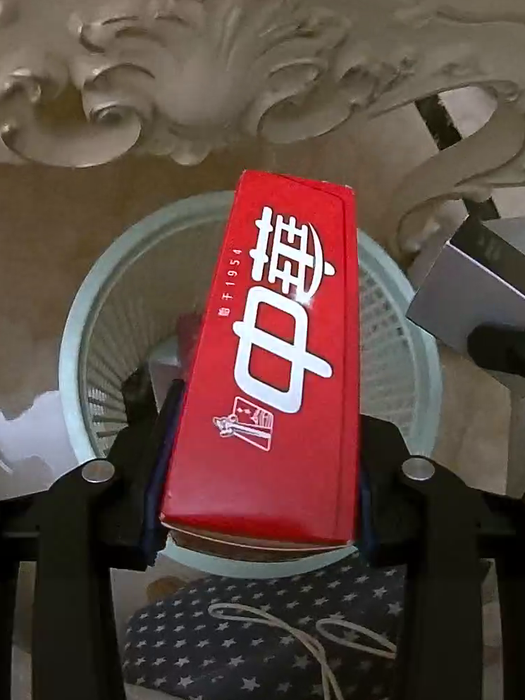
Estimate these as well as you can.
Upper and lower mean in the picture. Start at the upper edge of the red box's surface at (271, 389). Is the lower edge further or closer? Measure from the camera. Closer.
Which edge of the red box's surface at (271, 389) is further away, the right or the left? The right edge.
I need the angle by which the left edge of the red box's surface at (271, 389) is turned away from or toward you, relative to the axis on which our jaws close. 7 degrees toward me.
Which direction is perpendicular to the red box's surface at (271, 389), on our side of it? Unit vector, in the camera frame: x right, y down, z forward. [0.15, -0.49, -0.86]
